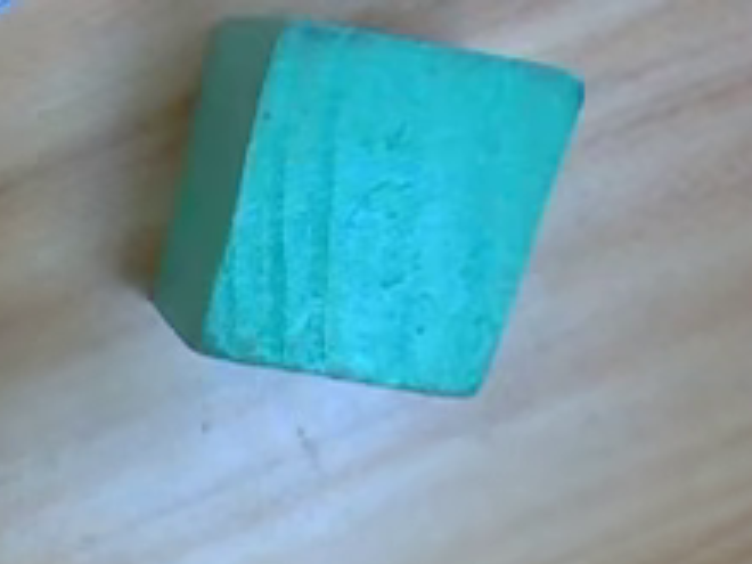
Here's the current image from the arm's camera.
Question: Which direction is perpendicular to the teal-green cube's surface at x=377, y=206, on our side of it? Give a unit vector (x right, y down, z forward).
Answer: x=0.26, y=0.16, z=-0.95

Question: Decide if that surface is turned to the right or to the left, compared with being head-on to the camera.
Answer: to the right

